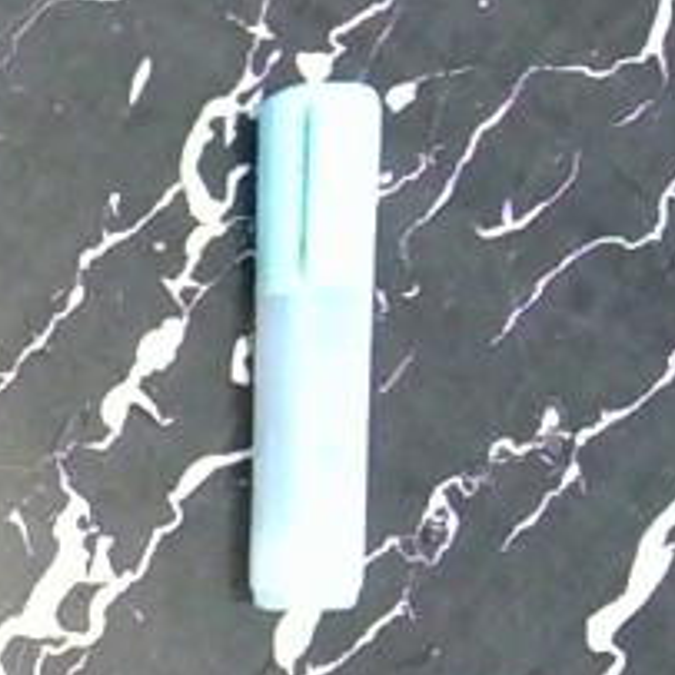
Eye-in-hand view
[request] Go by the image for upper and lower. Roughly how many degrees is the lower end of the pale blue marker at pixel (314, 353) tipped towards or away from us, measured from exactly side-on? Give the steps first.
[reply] Ends: lower (303, 611); upper (325, 83)
Axis, upper to lower (right, down, forward): [0.00, 1.00, 0.04]
Result: Away by 3°
